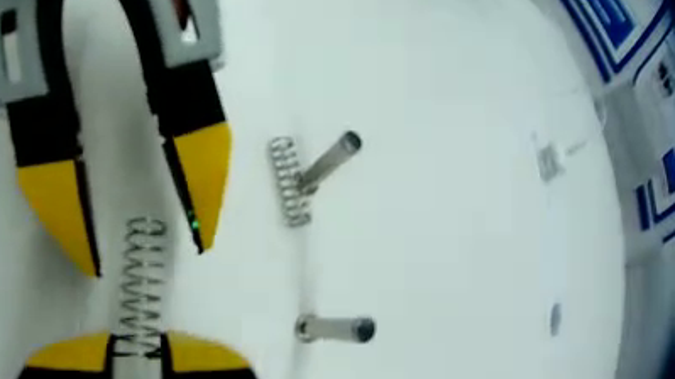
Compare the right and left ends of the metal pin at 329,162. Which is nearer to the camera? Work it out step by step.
Ends: right 358,135; left 300,189
Axis, left to right (right, down, forward): x=0.50, y=-0.35, z=-0.80
Result: right
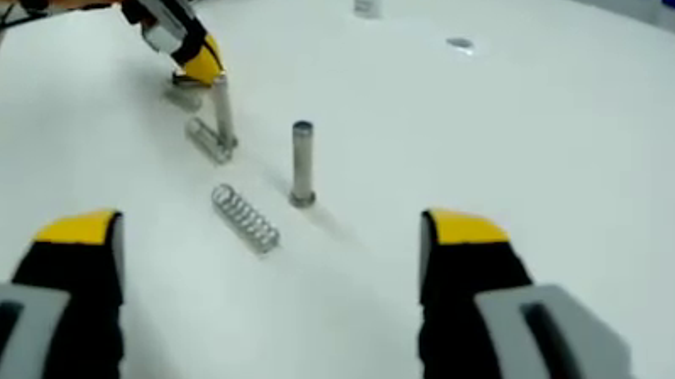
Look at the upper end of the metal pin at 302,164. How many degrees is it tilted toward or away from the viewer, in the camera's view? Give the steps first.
Ends: upper 302,121; lower 302,207
Axis, lower to upper (right, down, forward): x=0.05, y=-0.72, z=-0.69
Result: toward by 41 degrees
